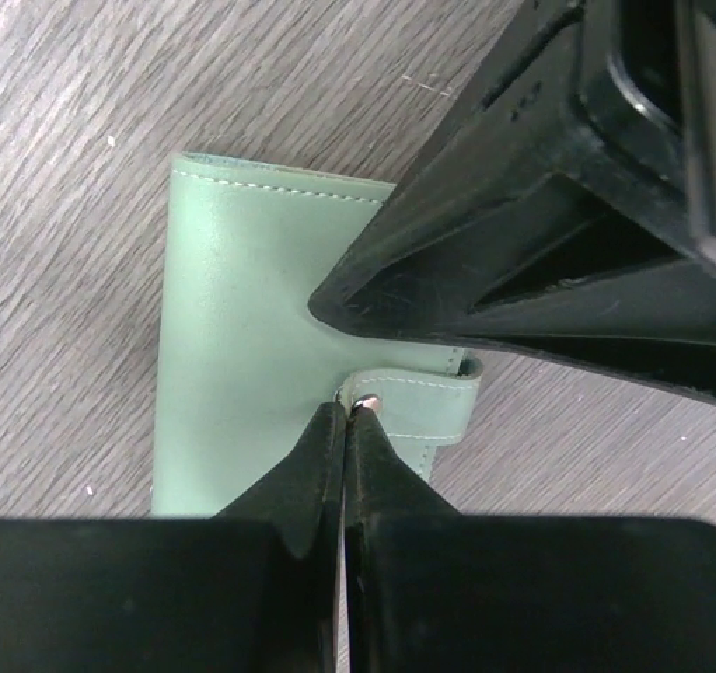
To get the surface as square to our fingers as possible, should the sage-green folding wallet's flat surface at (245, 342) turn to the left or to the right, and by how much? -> turn it 5 degrees left
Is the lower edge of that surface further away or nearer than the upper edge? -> further away
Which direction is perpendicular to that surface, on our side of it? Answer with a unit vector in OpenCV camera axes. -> (0.09, 0.43, -0.90)
